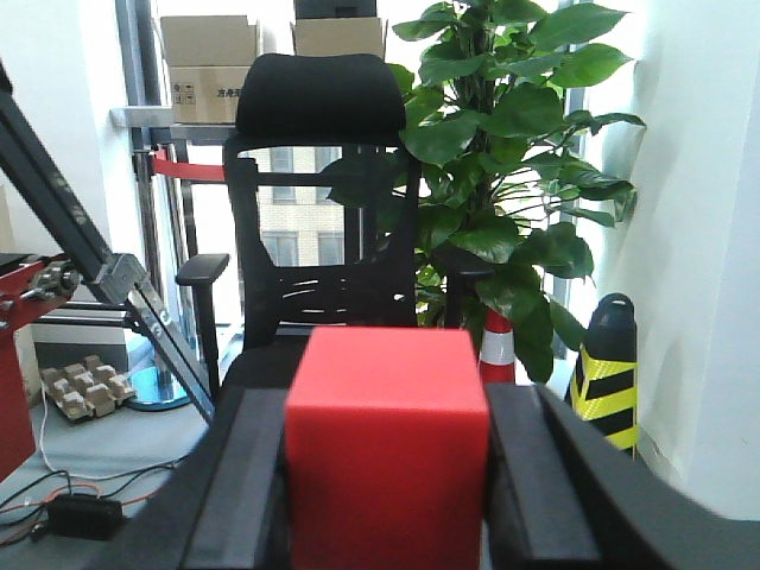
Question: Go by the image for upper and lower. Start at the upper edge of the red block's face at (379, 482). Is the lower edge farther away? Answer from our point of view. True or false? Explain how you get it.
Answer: Normal (right, down, forward): x=0.00, y=0.30, z=-0.95
Result: true

